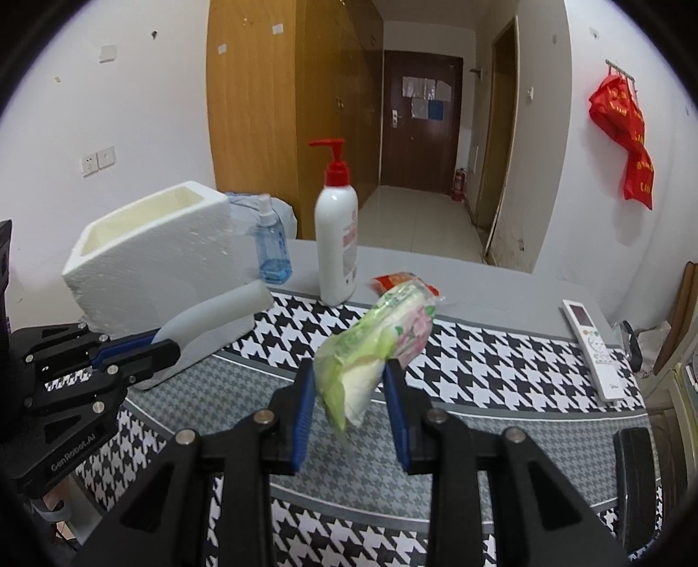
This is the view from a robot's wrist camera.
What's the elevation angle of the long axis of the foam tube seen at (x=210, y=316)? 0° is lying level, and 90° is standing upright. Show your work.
Ends: right (x=269, y=290); left (x=152, y=343)
Axis, left to right (right, down, forward): (0.93, -0.37, 0.05)
Up: (0.01, -0.82, -0.58)
Result: 16°.

